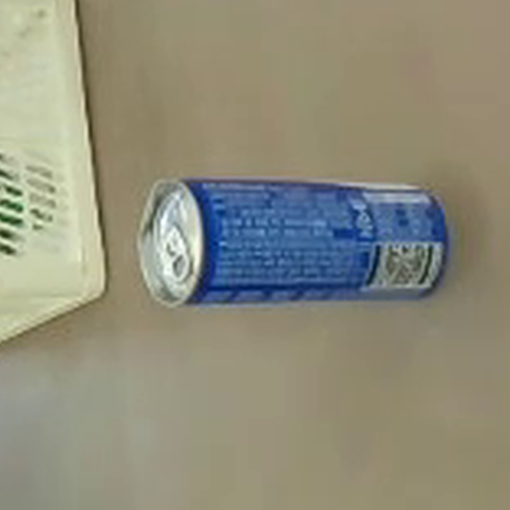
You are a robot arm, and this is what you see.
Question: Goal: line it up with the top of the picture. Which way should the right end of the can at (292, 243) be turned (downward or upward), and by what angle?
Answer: Turn it upward by 1°.

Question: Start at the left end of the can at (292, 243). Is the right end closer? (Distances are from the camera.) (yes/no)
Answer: No.

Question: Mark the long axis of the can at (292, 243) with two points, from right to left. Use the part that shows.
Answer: (445, 248) and (139, 241)

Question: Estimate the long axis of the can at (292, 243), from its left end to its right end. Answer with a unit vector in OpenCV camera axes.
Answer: [0.90, 0.00, 0.43]

